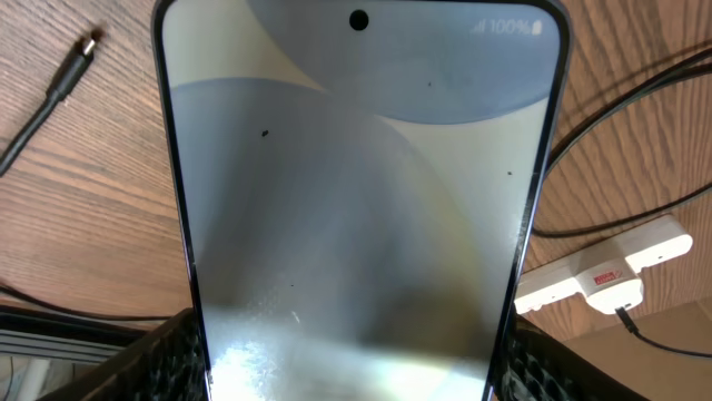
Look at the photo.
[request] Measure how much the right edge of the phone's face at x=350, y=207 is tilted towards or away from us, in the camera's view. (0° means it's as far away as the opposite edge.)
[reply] Towards us by 4 degrees.
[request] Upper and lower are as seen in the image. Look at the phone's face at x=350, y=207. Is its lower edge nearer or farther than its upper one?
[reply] Farther.
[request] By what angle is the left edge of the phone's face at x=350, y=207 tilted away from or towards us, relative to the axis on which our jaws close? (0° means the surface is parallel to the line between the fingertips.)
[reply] Away from us by 2 degrees.
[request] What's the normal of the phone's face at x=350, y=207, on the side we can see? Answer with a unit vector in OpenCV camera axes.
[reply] x=-0.05, y=0.32, z=-0.95
